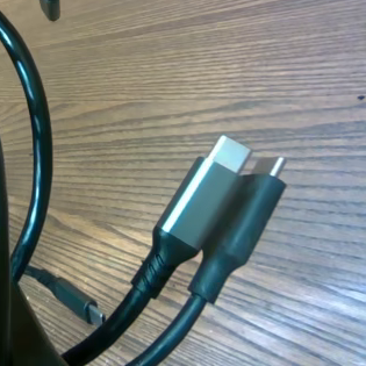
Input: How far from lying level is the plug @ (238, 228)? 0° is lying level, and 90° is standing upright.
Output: 4°
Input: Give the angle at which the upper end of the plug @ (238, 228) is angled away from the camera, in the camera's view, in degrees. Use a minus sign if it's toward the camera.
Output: 6
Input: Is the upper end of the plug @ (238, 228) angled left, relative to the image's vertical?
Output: no
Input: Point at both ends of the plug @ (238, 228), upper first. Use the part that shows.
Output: (279, 156) and (199, 297)
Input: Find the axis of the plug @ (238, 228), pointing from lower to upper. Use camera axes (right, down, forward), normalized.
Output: (0.45, -0.88, 0.15)
